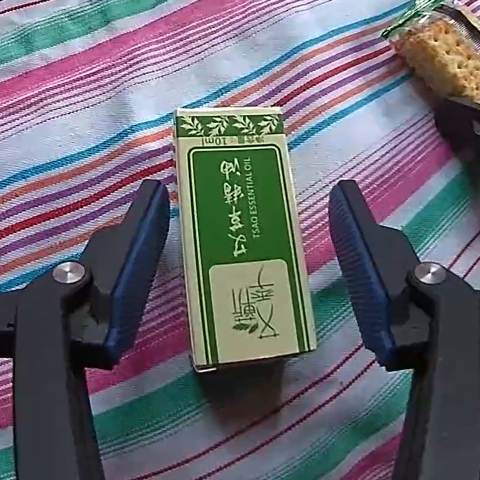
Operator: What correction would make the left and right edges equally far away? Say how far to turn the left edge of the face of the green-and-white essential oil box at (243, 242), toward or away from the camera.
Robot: Turn it away from the camera by 10°
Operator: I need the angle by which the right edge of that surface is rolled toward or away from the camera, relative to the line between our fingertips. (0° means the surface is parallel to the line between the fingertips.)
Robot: Away by 10°
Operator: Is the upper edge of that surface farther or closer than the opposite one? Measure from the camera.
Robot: Farther
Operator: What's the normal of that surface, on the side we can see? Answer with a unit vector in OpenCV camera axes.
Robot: x=0.16, y=-0.17, z=-0.97
